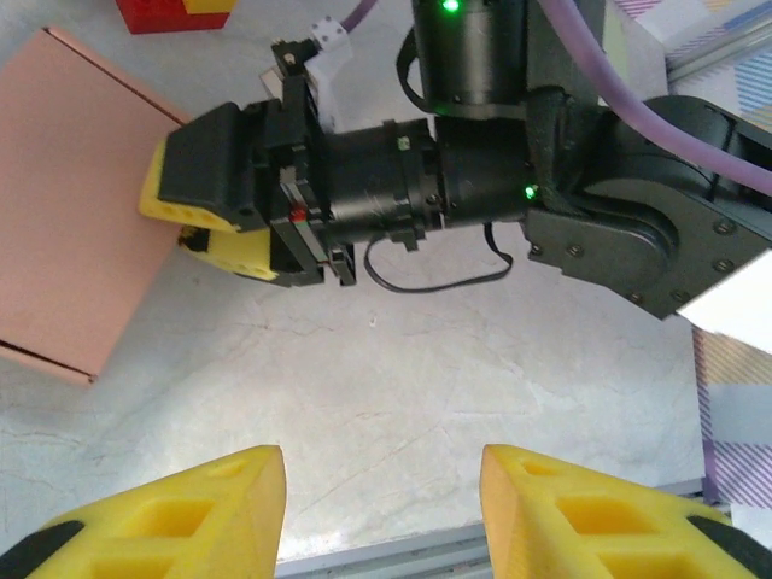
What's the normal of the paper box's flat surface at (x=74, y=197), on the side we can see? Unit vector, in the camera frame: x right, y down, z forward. x=0.66, y=-0.12, z=-0.75
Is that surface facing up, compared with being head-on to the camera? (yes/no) yes
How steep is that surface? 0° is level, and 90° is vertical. 5°
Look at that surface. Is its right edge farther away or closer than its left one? farther away
